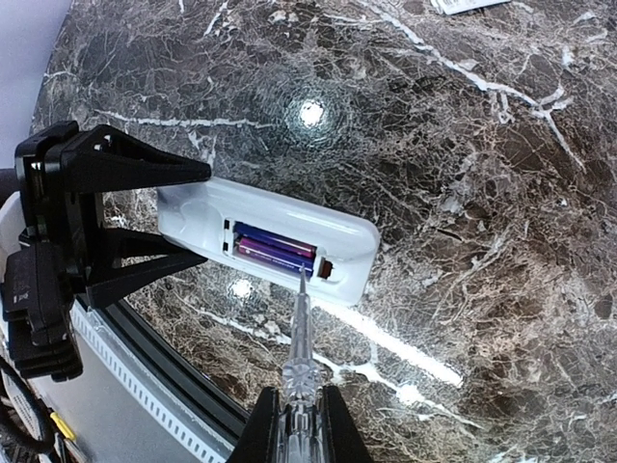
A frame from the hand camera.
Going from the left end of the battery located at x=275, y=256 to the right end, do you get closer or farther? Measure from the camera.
closer
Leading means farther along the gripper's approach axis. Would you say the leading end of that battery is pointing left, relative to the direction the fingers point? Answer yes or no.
yes
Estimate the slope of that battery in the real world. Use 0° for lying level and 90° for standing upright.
8 degrees
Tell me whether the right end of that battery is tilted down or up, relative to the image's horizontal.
down
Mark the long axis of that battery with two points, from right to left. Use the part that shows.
x=313, y=268 and x=236, y=243
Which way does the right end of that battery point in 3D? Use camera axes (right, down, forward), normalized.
[0.93, 0.27, -0.23]
